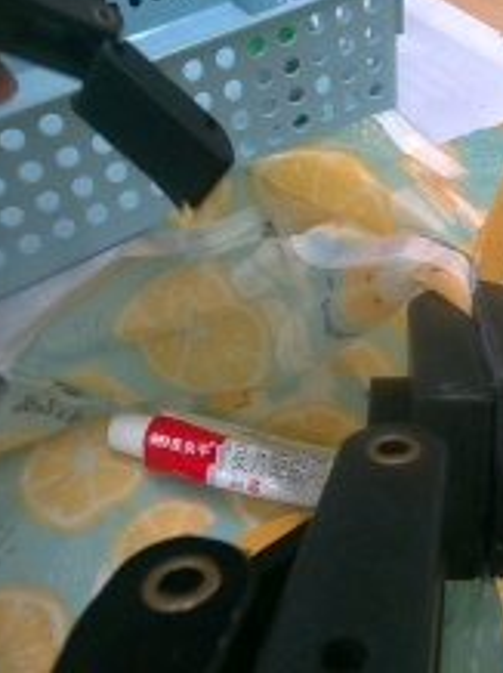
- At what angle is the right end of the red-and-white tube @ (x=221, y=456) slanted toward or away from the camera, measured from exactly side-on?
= 31 degrees toward
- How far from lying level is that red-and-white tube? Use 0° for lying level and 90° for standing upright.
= 5 degrees
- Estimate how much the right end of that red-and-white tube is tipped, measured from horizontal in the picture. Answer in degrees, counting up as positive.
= -14
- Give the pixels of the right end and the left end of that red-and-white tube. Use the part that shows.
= (x=328, y=483) and (x=107, y=427)
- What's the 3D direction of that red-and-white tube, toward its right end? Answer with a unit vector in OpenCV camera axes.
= (0.85, 0.16, -0.50)
